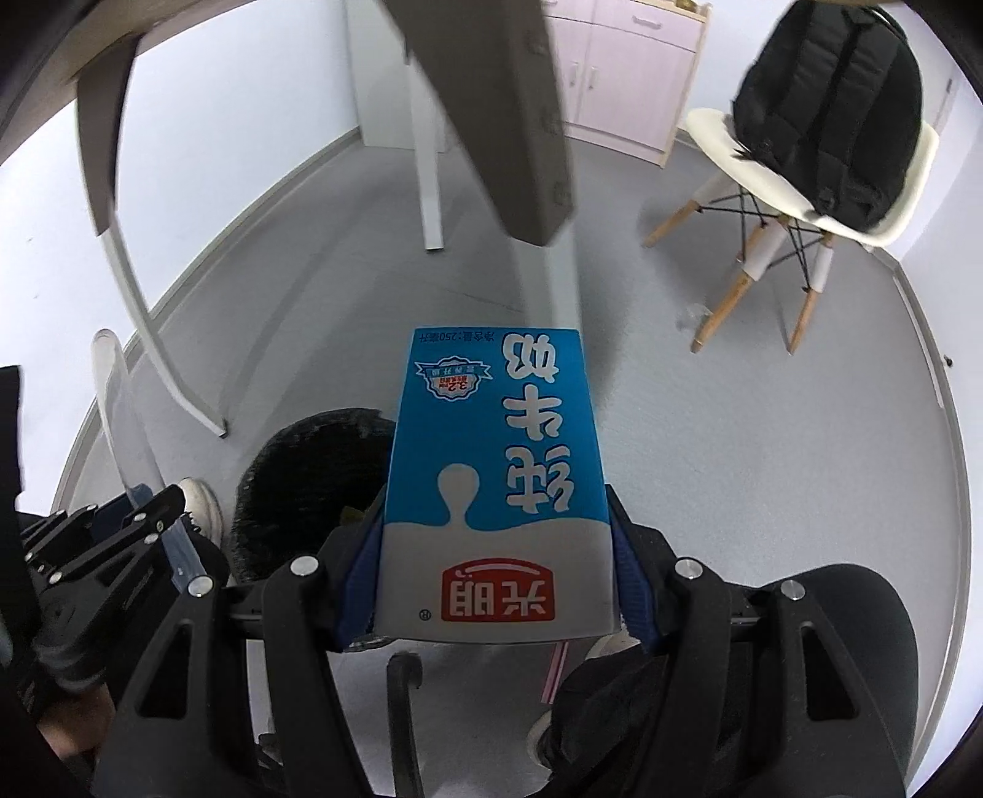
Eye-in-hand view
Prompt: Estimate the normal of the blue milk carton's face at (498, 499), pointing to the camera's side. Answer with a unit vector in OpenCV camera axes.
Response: x=0.00, y=-0.58, z=-0.81

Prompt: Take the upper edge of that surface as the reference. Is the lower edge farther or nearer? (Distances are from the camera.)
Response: nearer

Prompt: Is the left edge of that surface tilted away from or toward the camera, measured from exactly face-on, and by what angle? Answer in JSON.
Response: {"direction": "toward", "degrees": 1}

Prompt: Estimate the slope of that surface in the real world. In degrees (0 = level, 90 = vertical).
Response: 8 degrees

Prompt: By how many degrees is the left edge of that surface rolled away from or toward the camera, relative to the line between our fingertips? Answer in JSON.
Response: {"direction": "toward", "degrees": 1}

